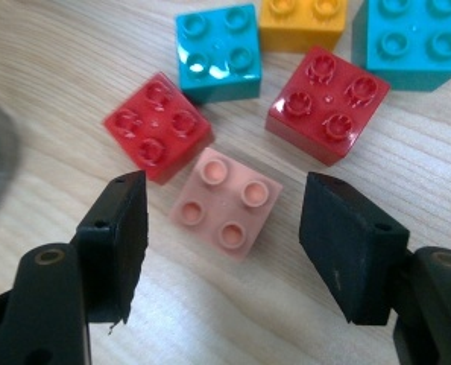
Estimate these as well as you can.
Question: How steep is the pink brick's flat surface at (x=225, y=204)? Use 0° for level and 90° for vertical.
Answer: 2°.

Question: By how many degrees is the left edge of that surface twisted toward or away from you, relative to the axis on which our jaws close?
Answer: Away by 8°.

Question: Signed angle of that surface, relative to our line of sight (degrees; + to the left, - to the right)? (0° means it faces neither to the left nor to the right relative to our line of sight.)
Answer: 2

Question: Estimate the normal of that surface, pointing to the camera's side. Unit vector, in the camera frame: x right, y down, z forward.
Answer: (-0.03, -0.10, -0.99)

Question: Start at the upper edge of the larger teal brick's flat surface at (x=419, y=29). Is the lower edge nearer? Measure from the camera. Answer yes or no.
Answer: Yes.

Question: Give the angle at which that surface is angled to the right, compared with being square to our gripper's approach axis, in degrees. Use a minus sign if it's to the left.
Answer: -10

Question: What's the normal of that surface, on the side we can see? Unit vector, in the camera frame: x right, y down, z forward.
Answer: (-0.05, -0.13, -0.99)

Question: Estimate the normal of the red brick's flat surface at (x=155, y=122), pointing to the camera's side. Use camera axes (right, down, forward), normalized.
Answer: (-0.05, -0.10, -0.99)

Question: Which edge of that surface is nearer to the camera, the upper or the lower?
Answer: Lower.

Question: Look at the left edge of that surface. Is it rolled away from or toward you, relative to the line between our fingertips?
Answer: Away.

